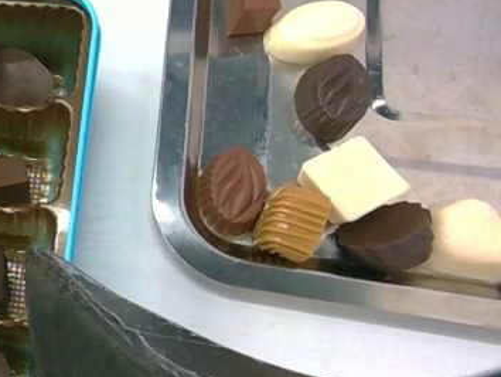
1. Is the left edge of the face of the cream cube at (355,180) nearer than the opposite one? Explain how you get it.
Normal (right, down, forward): [0.29, -0.32, -0.90]
Result: Yes
